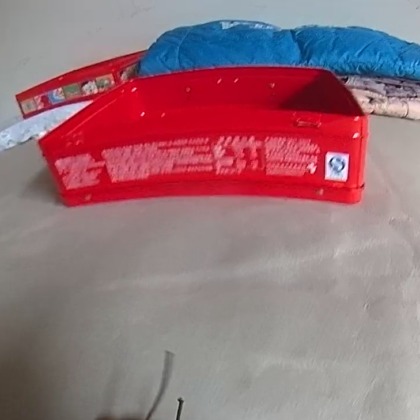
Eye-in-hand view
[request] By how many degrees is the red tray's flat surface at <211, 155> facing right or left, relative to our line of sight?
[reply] Left by 11°.
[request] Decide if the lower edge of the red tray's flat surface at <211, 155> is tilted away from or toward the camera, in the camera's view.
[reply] Away.
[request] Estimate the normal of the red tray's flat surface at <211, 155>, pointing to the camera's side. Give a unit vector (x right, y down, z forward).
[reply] x=-0.18, y=0.51, z=-0.84
